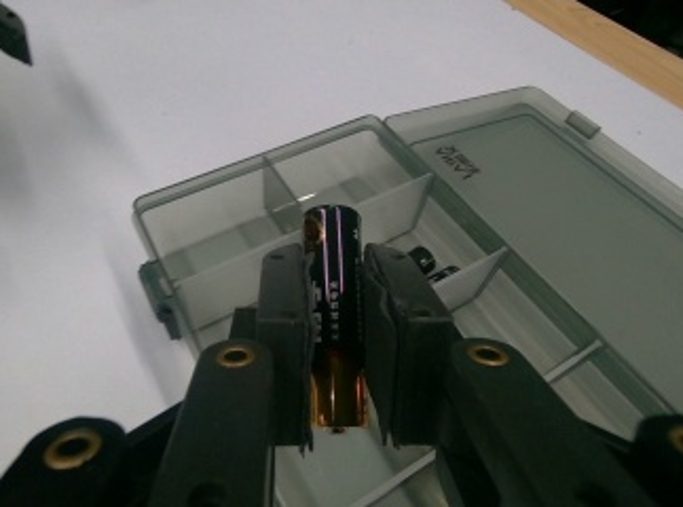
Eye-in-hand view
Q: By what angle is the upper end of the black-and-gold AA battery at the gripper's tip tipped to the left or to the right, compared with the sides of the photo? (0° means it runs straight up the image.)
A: 4° left
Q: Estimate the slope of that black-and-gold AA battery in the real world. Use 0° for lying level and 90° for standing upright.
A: 14°
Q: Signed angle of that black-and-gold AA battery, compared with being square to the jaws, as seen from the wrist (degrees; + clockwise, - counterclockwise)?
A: -3
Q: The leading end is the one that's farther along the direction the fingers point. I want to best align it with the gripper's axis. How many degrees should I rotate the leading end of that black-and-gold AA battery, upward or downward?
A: turn it 51° down
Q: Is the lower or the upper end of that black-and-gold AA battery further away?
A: upper
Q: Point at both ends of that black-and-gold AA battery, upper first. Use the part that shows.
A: 329,205 and 345,429
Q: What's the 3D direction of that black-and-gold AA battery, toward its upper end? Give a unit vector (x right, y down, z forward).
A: [-0.07, -0.93, 0.35]
